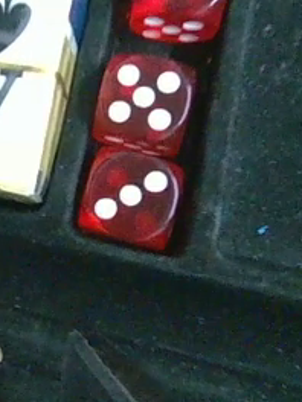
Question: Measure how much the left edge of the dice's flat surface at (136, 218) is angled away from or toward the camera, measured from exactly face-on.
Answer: 2 degrees toward the camera.

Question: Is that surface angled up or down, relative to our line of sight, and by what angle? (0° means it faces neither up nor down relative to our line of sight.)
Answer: 1 degree up.

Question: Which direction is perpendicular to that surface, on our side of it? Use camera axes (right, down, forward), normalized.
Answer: x=0.06, y=-0.05, z=-1.00

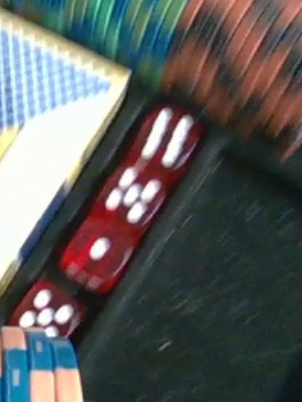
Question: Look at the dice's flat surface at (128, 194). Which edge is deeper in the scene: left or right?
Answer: The right edge.

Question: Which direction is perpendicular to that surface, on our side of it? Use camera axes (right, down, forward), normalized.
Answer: x=0.28, y=-0.10, z=-0.96

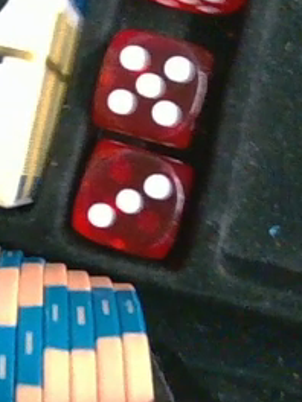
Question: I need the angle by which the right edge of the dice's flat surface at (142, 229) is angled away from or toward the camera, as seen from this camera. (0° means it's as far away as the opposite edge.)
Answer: 3 degrees toward the camera.

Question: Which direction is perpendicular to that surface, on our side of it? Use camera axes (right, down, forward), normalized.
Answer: x=-0.03, y=0.11, z=-0.99

